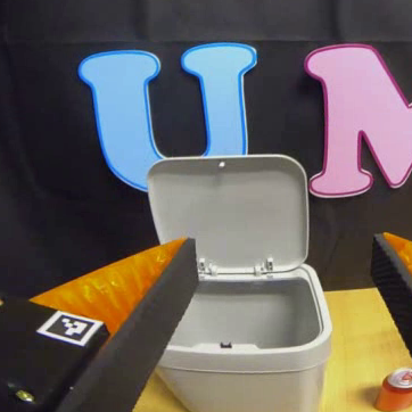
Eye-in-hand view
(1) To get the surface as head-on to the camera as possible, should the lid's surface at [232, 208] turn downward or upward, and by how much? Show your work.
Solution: Normal (right, down, forward): [-0.12, 0.50, -0.86]
Result: Turn it 31° up
